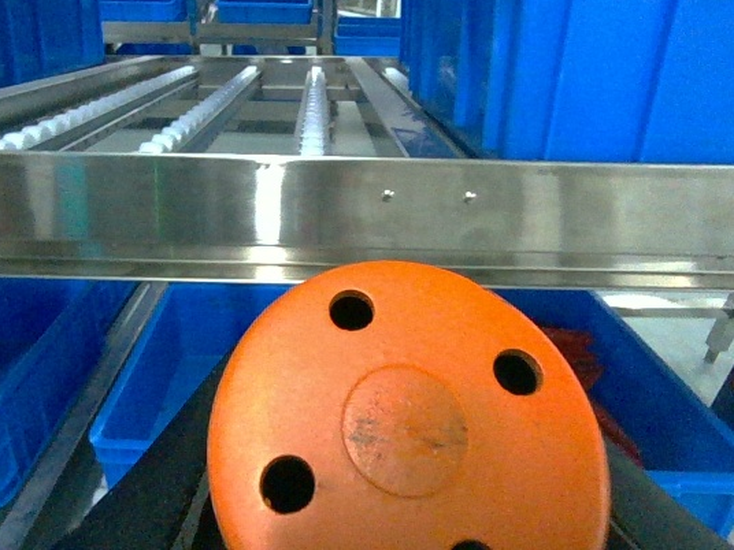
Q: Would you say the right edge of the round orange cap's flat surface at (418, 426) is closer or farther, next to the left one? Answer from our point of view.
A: Farther.
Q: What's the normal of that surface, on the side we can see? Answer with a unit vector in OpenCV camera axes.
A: x=0.14, y=-0.23, z=-0.96
